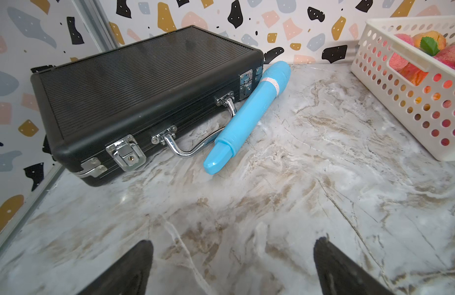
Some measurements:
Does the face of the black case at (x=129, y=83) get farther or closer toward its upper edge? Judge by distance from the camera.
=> Farther.
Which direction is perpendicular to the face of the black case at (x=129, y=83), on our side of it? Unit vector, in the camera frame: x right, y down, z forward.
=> (-0.05, -0.65, -0.75)
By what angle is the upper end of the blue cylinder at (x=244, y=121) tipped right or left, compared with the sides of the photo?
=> Right by 36°.
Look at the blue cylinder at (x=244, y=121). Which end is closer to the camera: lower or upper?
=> The lower end.
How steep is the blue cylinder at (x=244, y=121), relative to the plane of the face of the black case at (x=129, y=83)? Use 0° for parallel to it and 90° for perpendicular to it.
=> 4°.
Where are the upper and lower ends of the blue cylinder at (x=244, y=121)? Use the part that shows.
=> (x=286, y=63) and (x=207, y=172)
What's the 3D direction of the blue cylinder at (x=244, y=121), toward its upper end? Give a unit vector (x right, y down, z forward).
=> (0.54, -0.70, 0.47)
